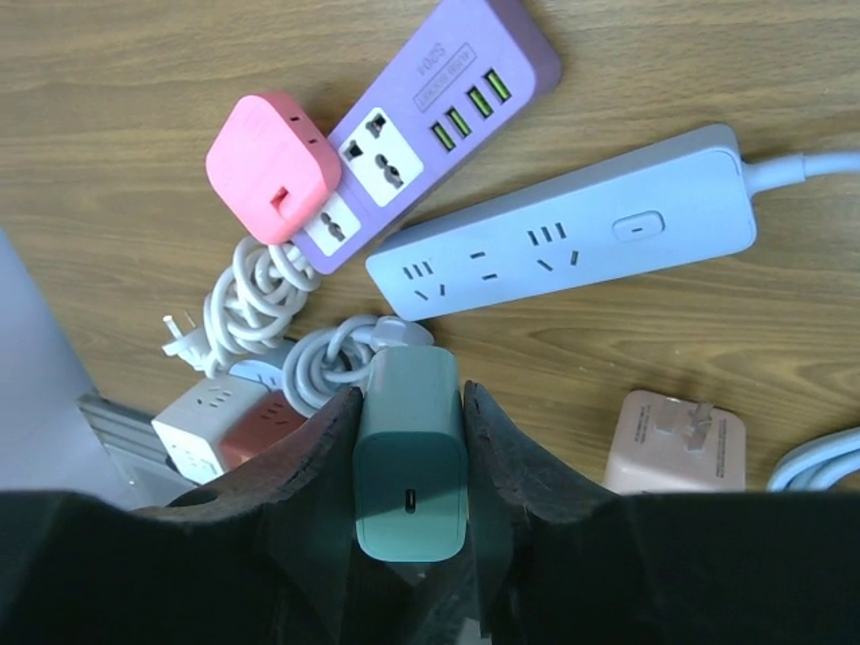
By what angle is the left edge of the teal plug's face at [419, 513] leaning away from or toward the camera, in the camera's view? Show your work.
Normal (right, down, forward): [-0.01, 0.39, -0.92]
Result: 2° away
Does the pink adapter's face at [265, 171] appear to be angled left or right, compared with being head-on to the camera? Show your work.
Normal (right, down, forward): [-0.42, 0.50, -0.76]
Result: Left
